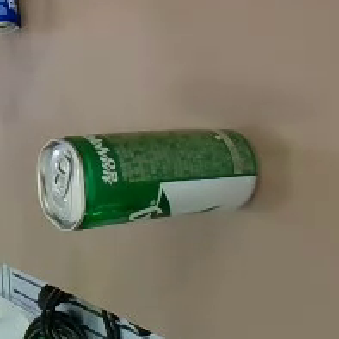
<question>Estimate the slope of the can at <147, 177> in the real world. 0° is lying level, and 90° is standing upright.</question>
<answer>86 degrees</answer>
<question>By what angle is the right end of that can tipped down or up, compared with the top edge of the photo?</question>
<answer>up by 4 degrees</answer>
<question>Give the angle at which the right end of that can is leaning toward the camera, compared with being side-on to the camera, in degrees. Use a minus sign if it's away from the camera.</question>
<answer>-34</answer>
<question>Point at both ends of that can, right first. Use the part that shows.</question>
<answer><256, 170> and <37, 186></answer>
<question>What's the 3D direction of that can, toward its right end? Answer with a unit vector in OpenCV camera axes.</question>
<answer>(0.82, -0.06, 0.57)</answer>
